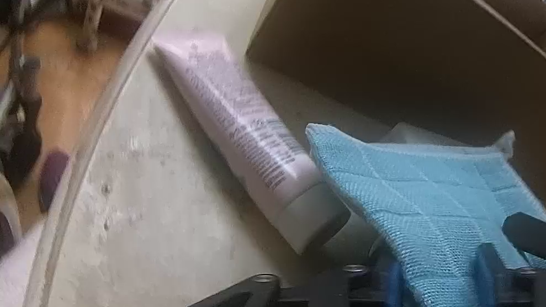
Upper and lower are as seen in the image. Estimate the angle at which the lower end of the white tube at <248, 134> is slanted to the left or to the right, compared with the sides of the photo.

to the right by 34 deg

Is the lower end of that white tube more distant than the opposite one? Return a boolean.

false

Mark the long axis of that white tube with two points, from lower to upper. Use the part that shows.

<327, 239> and <179, 23>

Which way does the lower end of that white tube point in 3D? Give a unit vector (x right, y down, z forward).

[0.54, 0.71, -0.45]

